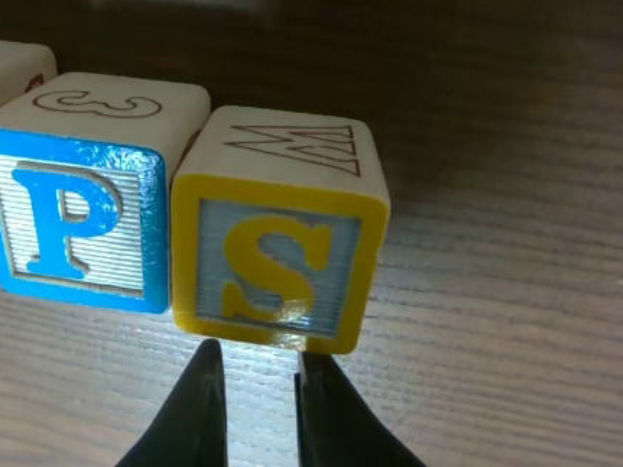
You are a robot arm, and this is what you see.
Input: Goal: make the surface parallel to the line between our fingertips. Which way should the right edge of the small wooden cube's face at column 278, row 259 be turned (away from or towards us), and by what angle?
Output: Turn it away from us by 6 degrees
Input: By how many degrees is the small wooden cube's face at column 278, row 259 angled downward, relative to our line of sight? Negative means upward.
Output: 33
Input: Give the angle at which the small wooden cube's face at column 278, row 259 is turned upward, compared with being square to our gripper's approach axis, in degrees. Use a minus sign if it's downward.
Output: -2
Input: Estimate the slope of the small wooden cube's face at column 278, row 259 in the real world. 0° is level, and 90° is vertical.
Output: 3 degrees
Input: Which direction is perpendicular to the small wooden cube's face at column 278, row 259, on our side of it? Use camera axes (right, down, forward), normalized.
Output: [0.02, 0.50, -0.87]
